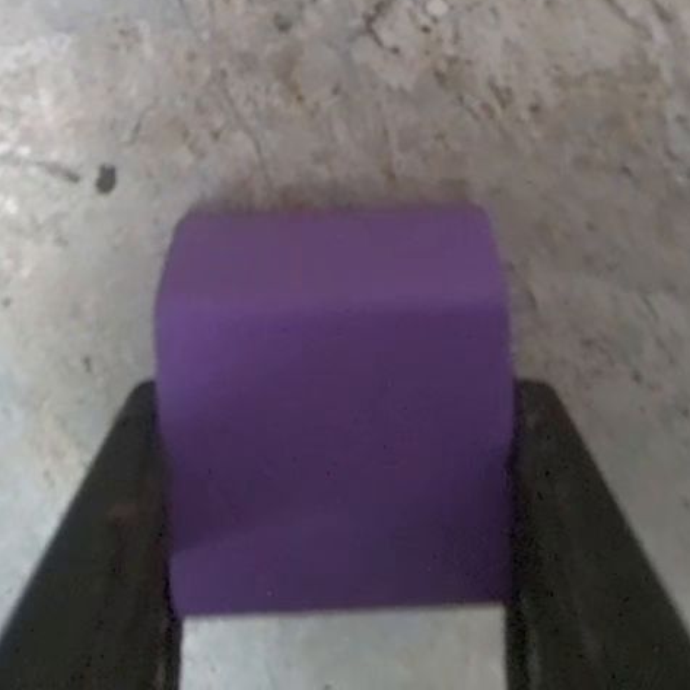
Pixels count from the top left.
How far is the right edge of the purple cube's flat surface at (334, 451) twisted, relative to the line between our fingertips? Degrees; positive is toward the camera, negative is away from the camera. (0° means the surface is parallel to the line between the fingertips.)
0
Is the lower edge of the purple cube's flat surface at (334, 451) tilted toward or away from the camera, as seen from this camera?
Away from the camera
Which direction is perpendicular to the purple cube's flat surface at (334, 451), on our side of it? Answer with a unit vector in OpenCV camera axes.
[0.02, 0.49, -0.87]
